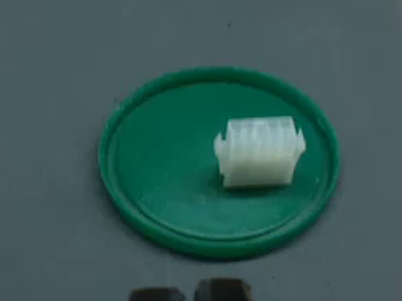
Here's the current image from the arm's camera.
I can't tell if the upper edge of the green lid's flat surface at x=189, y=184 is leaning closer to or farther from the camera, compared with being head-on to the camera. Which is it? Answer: Farther from the camera.
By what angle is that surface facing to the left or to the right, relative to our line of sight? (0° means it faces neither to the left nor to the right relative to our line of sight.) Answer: 2° to the left.
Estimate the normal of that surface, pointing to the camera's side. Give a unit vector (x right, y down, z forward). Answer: [-0.02, -0.67, -0.74]
